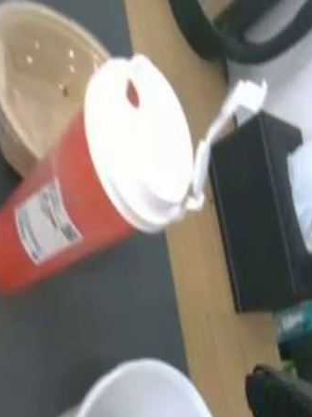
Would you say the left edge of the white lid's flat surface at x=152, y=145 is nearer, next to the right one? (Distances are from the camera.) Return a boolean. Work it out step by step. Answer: Normal (right, down, forward): (0.69, -0.33, -0.64)
Result: true
